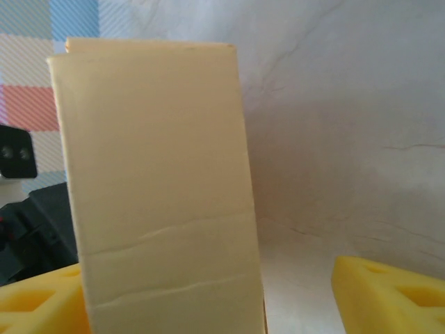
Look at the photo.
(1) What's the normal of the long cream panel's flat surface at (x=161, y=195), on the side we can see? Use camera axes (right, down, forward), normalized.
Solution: x=0.20, y=0.07, z=-0.98
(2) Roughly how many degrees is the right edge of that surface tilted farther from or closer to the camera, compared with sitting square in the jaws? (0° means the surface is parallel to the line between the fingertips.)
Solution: farther by 11°
